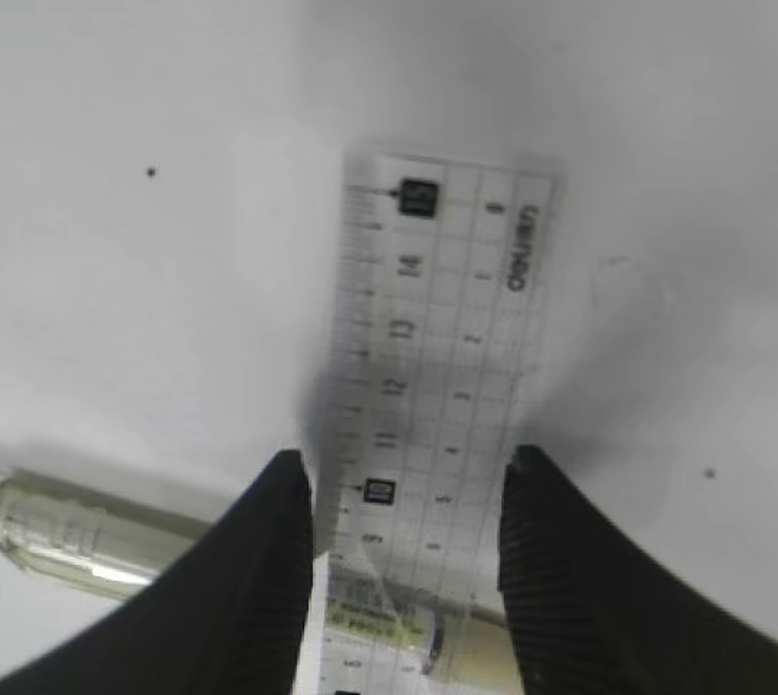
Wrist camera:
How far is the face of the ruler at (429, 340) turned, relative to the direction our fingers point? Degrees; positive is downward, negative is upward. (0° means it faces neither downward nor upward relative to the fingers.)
8
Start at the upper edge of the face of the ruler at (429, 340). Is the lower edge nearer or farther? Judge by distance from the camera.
Farther
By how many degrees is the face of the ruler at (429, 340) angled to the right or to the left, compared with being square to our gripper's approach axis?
Left by 4 deg
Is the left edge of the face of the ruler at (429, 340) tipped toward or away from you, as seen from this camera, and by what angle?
Away by 1 deg
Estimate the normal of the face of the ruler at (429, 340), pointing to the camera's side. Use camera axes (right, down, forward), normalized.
(-0.07, 0.57, -0.82)
